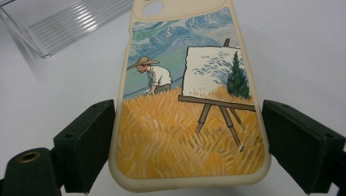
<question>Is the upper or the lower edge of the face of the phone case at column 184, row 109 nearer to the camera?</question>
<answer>The lower edge</answer>
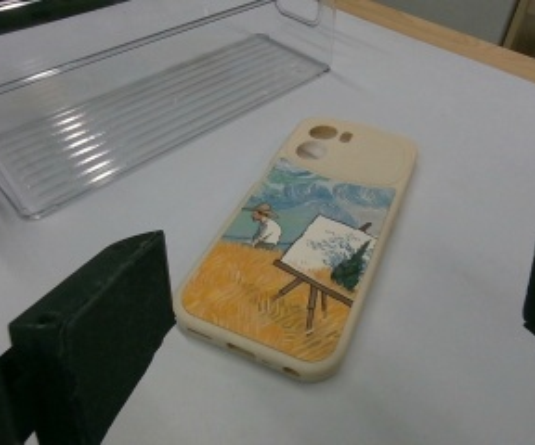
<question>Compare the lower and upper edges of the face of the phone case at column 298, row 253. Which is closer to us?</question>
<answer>The lower edge</answer>
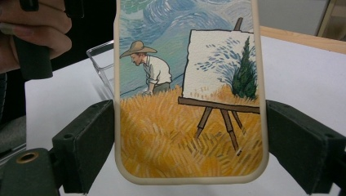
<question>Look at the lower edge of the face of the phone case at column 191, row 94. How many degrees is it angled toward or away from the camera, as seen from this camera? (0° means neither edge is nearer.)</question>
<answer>Toward the camera by 7 degrees</answer>
